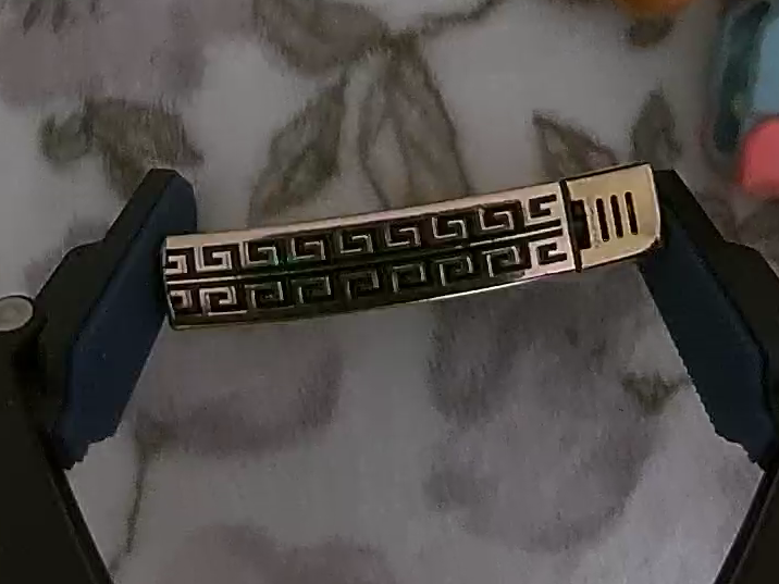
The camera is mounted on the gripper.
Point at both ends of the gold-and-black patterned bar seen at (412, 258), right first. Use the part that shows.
(661, 204) and (159, 286)

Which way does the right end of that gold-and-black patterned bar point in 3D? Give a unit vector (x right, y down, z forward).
[0.99, -0.16, 0.00]

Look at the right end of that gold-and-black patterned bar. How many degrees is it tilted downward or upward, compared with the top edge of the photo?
upward by 9°

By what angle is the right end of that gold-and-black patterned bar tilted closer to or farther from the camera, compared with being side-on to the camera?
farther from the camera by 3°

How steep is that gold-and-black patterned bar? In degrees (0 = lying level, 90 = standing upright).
3°

